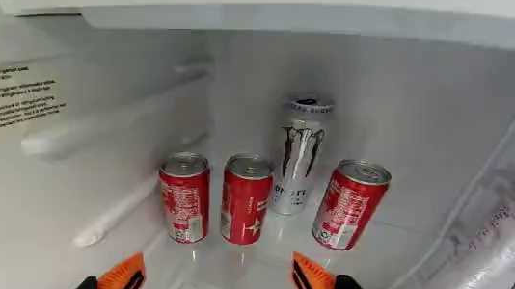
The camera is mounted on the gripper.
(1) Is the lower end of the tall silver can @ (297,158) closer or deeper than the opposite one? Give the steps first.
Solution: Ends: lower (284,214); upper (311,95)
Axis, upper to lower (right, down, forward): x=-0.08, y=0.93, z=0.37
Result: Deeper.
